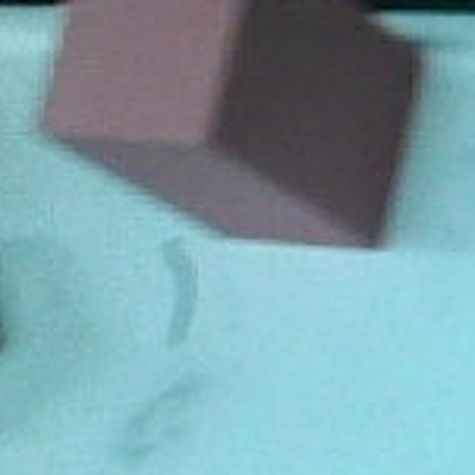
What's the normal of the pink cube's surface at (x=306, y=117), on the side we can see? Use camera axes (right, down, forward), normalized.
x=0.68, y=0.02, z=-0.73
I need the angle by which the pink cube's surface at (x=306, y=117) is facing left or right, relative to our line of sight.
45 degrees right
